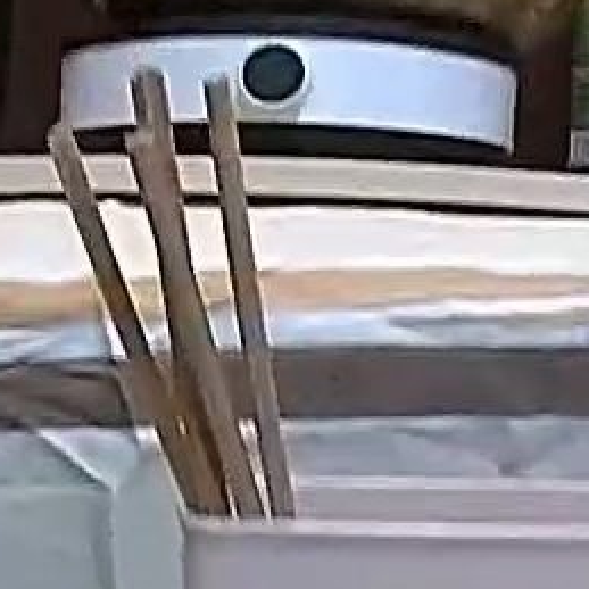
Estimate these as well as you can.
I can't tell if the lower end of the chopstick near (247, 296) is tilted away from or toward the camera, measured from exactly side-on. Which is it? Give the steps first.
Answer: Ends: lower (284, 518); upper (214, 75)
Axis, upper to lower (right, down, forward): (0.15, 0.95, 0.26)
Result: Away
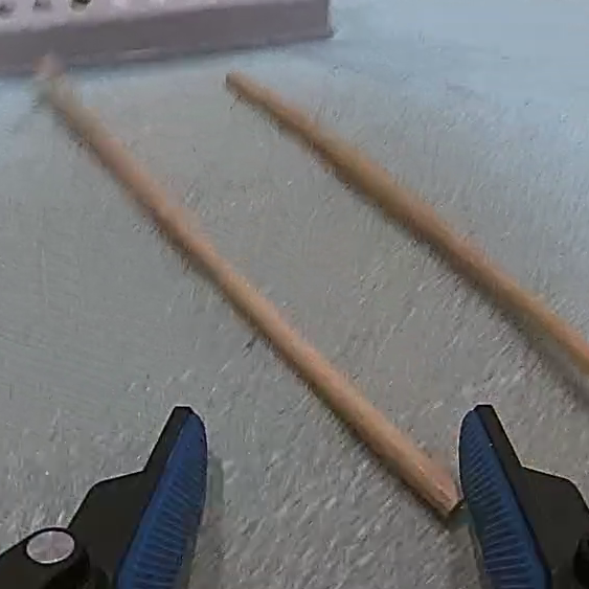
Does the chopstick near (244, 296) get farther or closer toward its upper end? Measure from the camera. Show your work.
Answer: Ends: upper (42, 76); lower (456, 508)
Axis, lower to upper (right, down, forward): (-0.58, -0.55, 0.60)
Result: Farther
